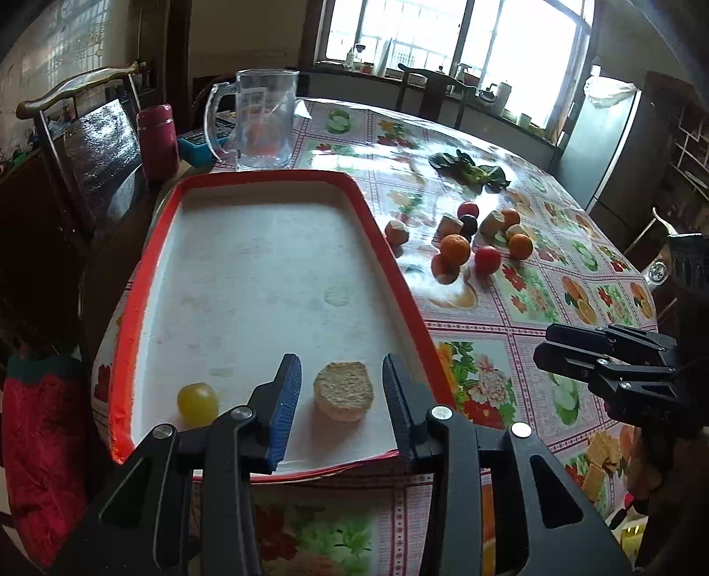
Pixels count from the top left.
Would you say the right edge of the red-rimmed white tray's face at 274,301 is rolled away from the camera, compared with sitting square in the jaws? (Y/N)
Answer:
Y
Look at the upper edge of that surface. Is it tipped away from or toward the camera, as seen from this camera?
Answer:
Away from the camera
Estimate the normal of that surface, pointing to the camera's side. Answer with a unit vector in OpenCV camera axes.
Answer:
[0.19, -0.65, -0.74]
